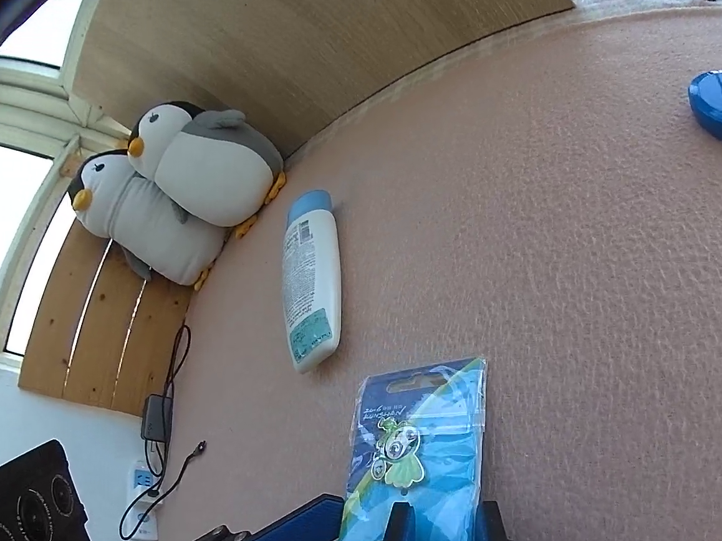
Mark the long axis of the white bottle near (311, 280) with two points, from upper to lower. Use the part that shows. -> (308, 190) and (319, 371)
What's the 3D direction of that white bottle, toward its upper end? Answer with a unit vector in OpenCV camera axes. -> (-0.13, -0.76, 0.64)
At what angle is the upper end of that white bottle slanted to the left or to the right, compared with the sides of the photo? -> 4° to the left.
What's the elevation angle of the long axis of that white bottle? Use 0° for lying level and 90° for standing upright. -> 5°.
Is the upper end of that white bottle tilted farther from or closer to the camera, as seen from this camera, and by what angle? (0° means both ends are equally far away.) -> 42° farther from the camera.
